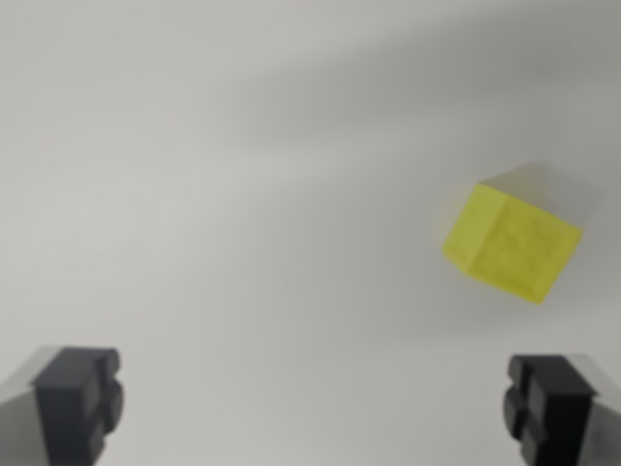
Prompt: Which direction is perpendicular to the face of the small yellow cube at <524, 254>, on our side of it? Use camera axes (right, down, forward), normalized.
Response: [0.02, 0.21, -0.98]

